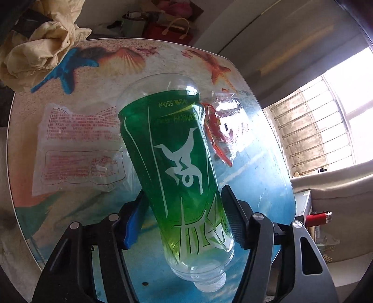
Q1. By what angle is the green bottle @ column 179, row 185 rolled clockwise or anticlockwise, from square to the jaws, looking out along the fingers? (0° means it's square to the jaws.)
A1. Anticlockwise by 16 degrees.

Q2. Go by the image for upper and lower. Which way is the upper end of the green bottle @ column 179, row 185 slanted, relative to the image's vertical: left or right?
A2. Left.

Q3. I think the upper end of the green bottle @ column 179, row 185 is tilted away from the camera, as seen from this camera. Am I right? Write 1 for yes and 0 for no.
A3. 0

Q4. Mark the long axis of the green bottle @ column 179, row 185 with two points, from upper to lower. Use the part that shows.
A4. column 150, row 76 and column 214, row 291

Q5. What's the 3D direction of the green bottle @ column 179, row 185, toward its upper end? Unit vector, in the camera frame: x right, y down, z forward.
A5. [-0.26, -0.96, -0.08]

